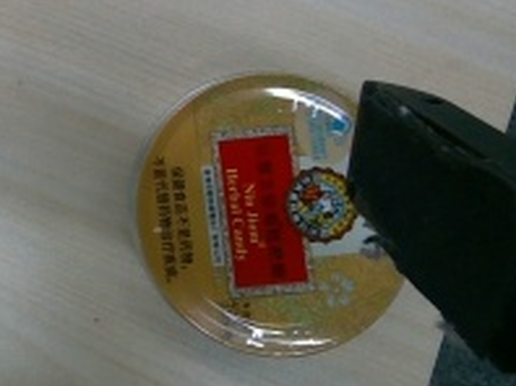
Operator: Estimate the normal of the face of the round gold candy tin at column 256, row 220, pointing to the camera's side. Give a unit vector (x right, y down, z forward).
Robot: [0.27, 0.06, -0.96]
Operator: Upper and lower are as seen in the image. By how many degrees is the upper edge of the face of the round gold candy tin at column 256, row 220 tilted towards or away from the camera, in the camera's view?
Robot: 6 degrees towards
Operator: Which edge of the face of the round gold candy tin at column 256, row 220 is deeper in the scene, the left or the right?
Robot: Right
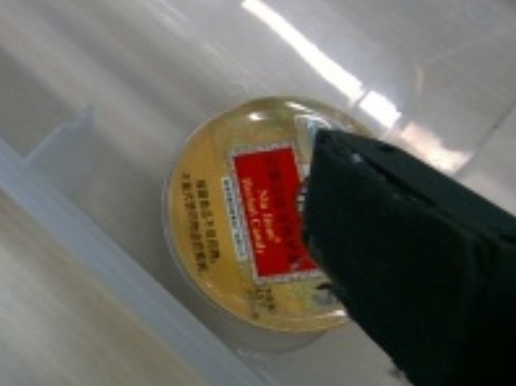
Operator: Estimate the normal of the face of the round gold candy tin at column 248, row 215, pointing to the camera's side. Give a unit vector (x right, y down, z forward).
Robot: [0.22, -0.07, -0.97]
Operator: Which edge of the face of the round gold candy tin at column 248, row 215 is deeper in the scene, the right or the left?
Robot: Right
